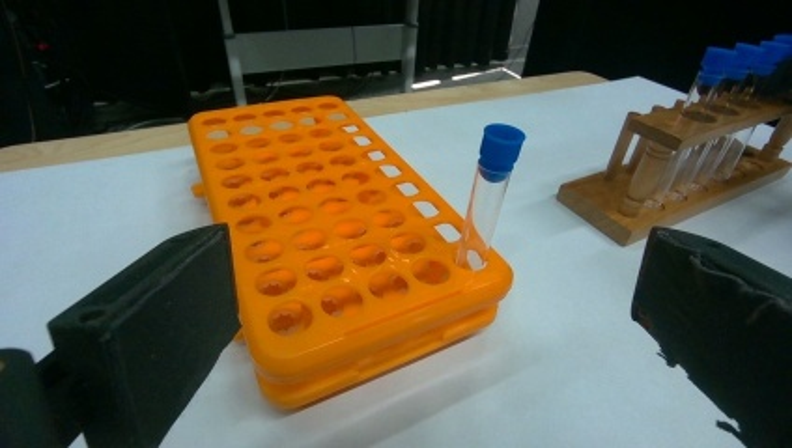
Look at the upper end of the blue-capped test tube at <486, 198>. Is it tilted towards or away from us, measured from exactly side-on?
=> towards
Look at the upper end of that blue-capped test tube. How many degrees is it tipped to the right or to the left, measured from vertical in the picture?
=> right by 15 deg
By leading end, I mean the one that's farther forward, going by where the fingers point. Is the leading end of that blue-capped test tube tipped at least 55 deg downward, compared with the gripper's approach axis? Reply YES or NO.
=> YES
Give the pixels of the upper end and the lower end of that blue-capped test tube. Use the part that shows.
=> <505, 124> and <467, 268>
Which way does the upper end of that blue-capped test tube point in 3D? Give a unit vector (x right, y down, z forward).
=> (0.06, -0.75, -0.66)
